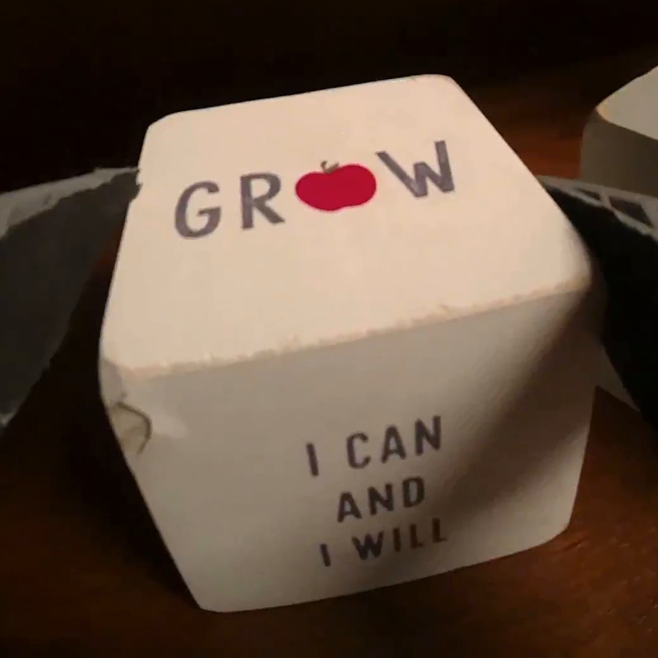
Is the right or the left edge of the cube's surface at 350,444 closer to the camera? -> the left edge
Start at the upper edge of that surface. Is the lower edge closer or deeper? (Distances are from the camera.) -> deeper
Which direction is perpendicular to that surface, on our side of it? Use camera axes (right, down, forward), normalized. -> x=0.18, y=0.70, z=-0.69
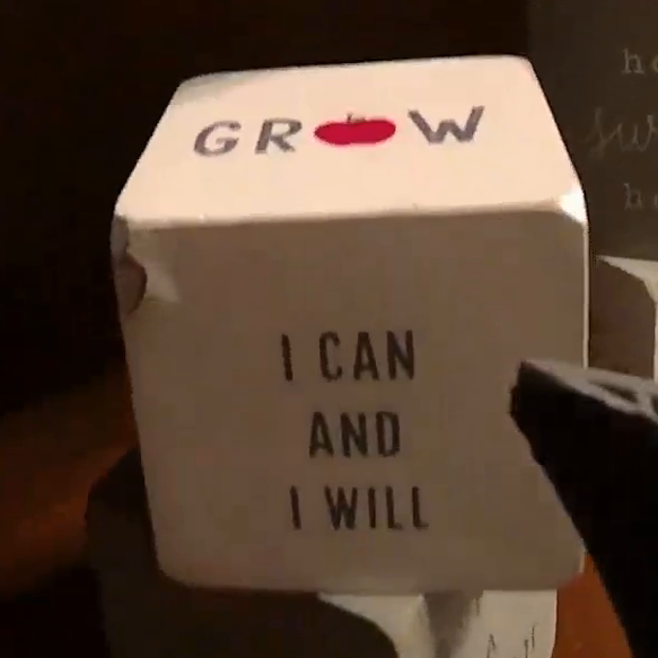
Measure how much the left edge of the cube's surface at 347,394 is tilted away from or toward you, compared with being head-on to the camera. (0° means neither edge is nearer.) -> 0°
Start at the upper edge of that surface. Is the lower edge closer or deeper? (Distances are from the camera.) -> deeper
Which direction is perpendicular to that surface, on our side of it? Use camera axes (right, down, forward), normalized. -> x=-0.01, y=0.52, z=-0.86
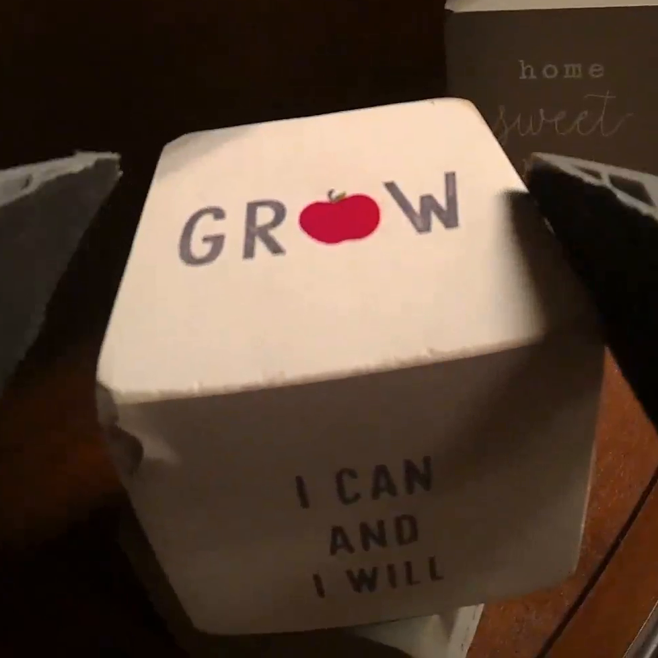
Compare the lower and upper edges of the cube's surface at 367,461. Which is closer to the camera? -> the upper edge
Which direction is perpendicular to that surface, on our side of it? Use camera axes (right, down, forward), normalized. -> x=0.11, y=0.67, z=-0.73
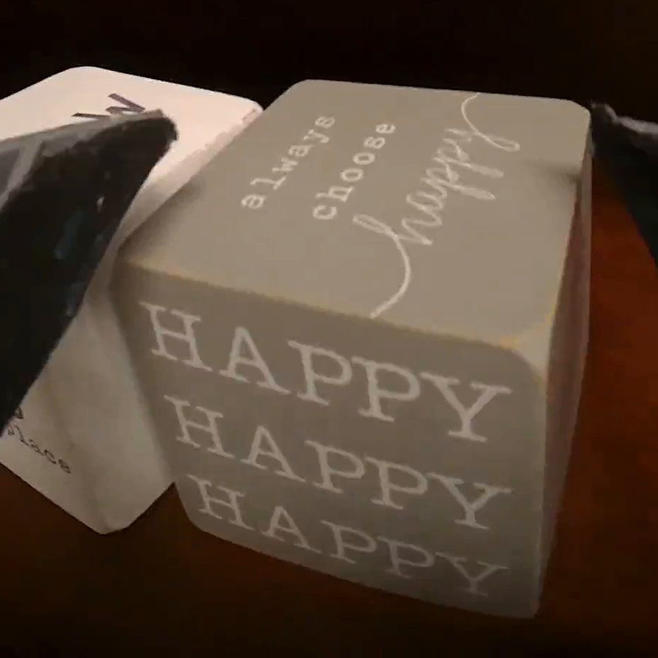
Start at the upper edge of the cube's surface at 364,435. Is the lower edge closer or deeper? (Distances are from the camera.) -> deeper
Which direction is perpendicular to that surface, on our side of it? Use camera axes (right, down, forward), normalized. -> x=-0.36, y=0.71, z=-0.61
